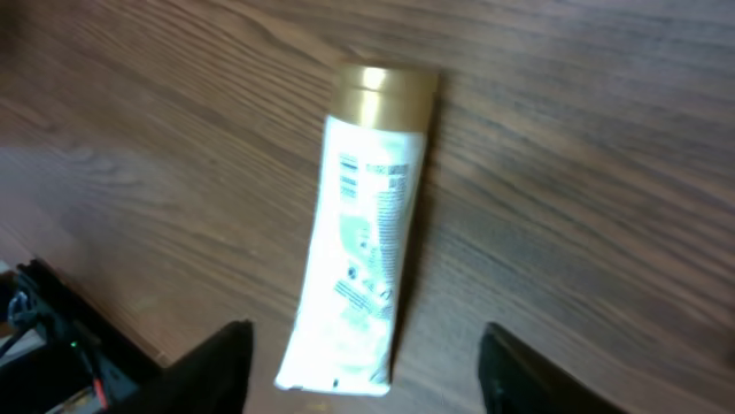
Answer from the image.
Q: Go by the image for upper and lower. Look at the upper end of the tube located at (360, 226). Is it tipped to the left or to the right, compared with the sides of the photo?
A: right
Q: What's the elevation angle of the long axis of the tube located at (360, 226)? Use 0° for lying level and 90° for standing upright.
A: 0°
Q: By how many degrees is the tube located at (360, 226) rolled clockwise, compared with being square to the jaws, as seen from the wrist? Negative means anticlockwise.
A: 9
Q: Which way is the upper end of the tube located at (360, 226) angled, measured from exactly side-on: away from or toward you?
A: toward
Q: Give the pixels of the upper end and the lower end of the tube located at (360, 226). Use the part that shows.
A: (387, 64) and (331, 396)
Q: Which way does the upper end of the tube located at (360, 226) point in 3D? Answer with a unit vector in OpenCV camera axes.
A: x=0.16, y=-0.91, z=-0.37
